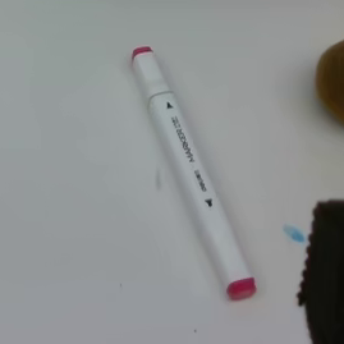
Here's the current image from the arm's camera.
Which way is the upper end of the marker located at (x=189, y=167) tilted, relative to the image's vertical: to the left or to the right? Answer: left
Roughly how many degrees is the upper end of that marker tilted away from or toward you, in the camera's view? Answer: 28° away
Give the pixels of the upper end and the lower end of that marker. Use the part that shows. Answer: (x=137, y=47) and (x=245, y=299)
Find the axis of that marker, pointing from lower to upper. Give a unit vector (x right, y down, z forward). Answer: x=-0.32, y=-0.83, z=0.46
